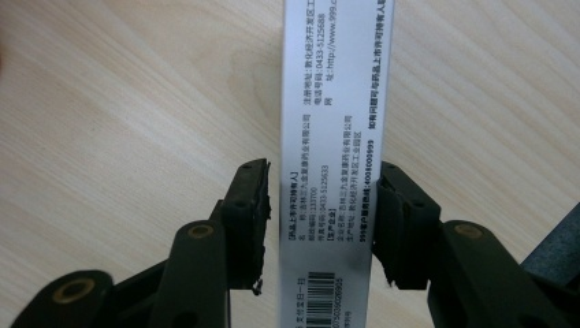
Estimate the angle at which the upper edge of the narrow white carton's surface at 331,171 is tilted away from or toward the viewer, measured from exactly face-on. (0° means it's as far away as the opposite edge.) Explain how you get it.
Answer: Normal (right, down, forward): [0.00, 0.22, -0.98]
Result: Toward by 14 degrees
